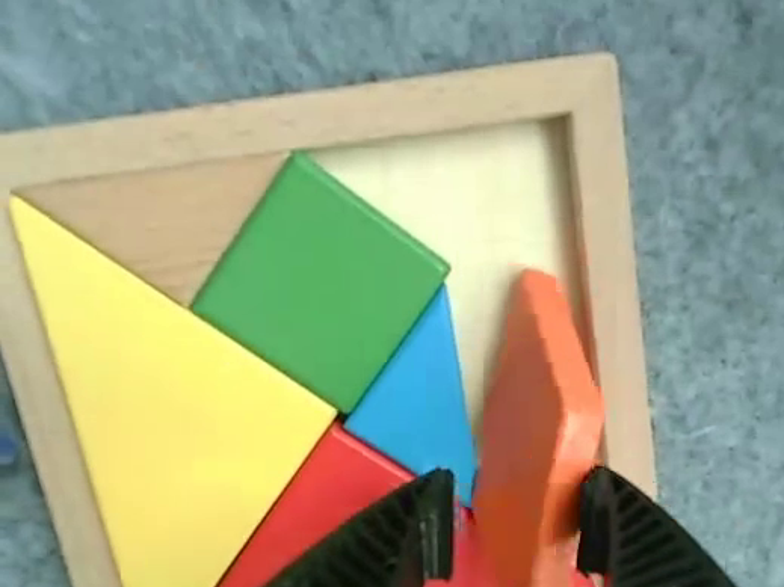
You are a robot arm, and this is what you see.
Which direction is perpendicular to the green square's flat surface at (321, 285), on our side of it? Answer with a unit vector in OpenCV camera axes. (-0.06, 0.10, -0.99)
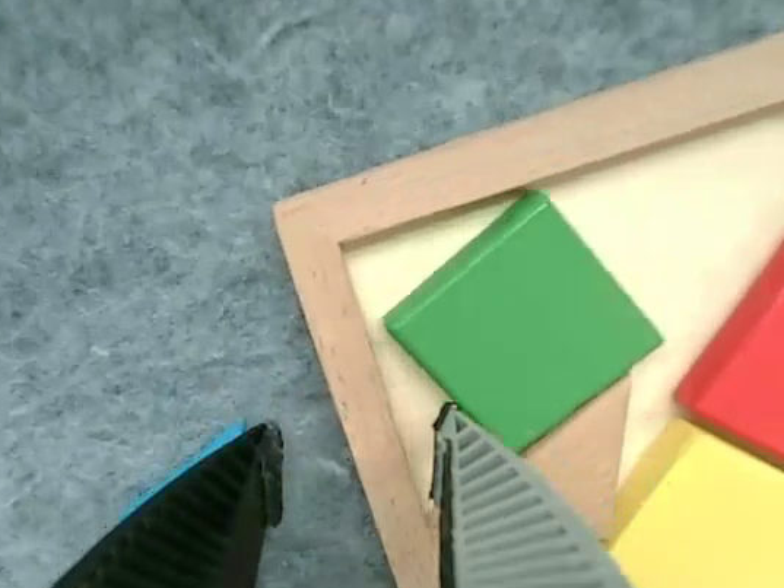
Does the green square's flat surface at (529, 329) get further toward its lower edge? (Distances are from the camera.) Yes
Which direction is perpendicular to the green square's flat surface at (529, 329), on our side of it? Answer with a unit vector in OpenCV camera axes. (0.07, 0.22, -0.97)
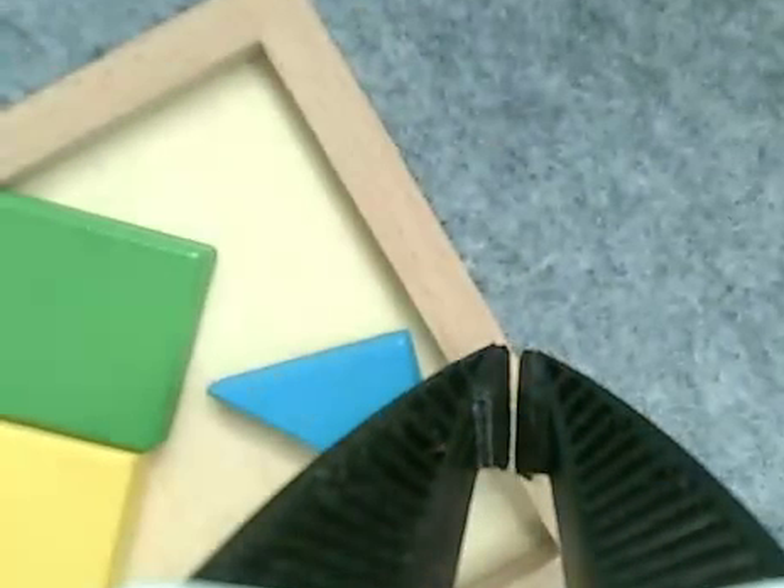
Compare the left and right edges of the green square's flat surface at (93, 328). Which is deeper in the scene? The left edge
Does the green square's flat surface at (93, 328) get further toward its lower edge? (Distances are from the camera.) Yes
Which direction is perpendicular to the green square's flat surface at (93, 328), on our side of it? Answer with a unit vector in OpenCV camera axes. (-0.14, 0.13, -0.98)
